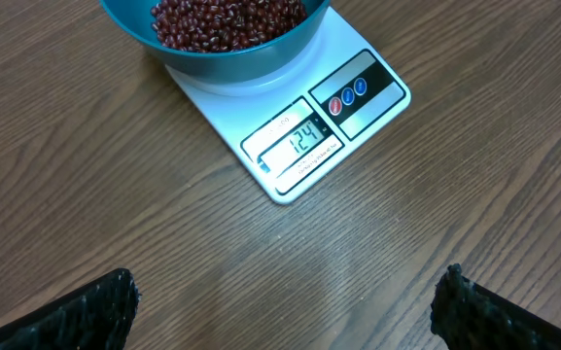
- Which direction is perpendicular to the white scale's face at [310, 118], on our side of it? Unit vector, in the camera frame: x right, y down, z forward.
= x=0.02, y=-0.17, z=-0.99
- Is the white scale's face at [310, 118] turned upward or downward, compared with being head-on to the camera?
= upward
